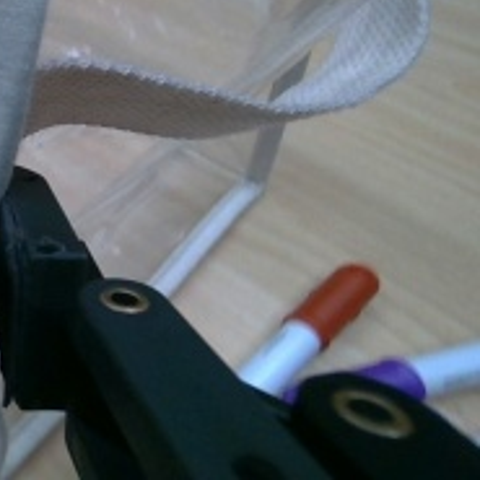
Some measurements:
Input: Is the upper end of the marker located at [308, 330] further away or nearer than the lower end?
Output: further away
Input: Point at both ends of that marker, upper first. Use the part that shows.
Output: [367, 268] and [252, 388]
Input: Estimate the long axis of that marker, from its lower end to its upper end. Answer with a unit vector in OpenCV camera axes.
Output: x=0.55, y=-0.54, z=0.64
